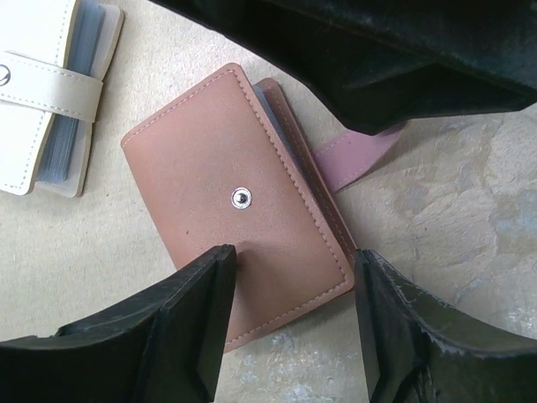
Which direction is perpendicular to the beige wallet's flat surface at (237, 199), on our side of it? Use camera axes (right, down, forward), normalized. x=-0.35, y=-0.01, z=-0.94
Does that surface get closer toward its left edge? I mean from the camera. no
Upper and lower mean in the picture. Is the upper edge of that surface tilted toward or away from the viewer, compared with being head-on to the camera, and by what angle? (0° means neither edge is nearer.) 1 deg away
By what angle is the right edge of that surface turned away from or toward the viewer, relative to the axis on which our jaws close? 14 deg toward
